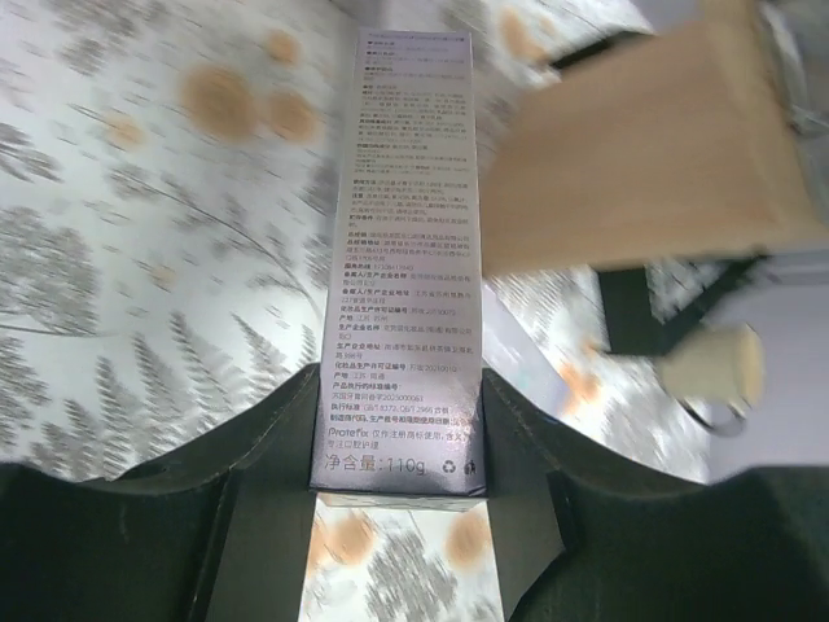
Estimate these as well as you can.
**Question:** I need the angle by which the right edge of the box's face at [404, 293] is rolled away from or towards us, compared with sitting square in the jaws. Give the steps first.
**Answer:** Normal (right, down, forward): (0.06, -0.39, -0.92)
Line between the fingertips: (1.00, 0.00, 0.02)
Result: 2 deg away

